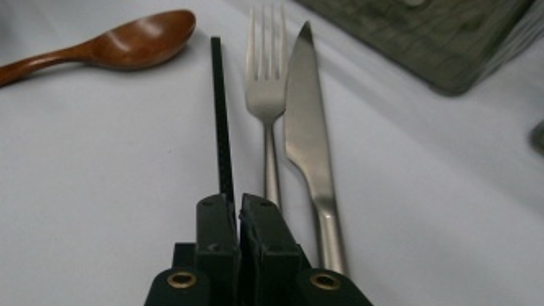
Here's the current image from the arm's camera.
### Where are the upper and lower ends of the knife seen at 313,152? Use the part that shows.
292,26 and 333,273

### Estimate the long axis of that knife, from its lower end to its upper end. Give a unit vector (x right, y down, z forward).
x=-0.09, y=-0.81, z=0.58

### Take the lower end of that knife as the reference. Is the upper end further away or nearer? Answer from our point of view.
Further away

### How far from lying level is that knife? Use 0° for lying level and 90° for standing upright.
0°

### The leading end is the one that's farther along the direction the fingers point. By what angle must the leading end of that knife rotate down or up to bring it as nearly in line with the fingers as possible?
Turn it down by 44°

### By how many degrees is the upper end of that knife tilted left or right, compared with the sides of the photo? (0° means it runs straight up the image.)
Left by 9°

